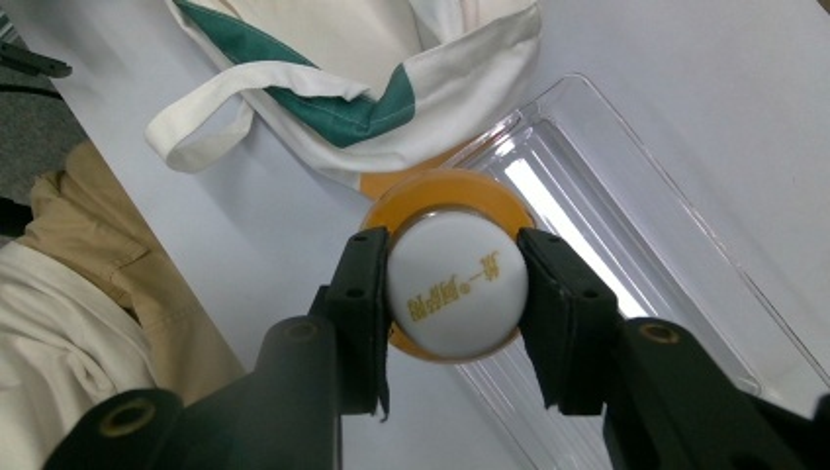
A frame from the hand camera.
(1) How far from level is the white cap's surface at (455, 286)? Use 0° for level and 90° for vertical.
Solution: 7 degrees
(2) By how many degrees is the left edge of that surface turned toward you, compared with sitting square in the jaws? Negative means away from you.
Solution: 0
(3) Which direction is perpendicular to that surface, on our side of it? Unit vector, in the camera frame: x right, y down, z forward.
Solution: x=0.01, y=-0.02, z=-1.00
